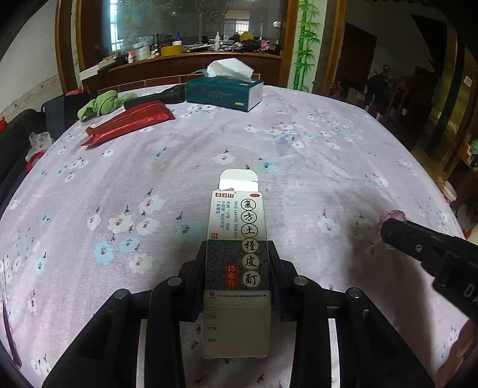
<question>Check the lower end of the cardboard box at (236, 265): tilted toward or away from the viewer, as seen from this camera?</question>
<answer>Toward the viewer</answer>
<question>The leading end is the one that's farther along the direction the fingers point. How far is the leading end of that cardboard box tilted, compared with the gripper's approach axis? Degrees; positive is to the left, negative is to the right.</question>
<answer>0</answer>
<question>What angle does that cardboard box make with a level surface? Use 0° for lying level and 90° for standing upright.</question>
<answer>2 deg</answer>
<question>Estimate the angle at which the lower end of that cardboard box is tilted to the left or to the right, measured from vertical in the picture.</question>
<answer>0 deg</answer>
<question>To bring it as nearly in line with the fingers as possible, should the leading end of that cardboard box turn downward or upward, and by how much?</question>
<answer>Turn it downward by 35 deg</answer>
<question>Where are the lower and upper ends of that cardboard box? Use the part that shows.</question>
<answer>(237, 359) and (236, 169)</answer>
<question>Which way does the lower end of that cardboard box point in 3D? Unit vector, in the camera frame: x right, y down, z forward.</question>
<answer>x=0.01, y=0.76, z=-0.65</answer>
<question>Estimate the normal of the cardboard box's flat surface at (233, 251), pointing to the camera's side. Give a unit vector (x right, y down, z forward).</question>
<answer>x=0.06, y=-0.66, z=-0.75</answer>
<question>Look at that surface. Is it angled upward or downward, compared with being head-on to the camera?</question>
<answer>Upward</answer>
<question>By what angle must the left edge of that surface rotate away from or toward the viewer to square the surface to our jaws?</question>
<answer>Turn it away from the viewer by 2 deg</answer>
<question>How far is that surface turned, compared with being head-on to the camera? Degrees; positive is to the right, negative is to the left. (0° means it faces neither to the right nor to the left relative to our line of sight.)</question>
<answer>2</answer>
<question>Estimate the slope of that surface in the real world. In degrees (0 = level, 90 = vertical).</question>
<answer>1 deg</answer>
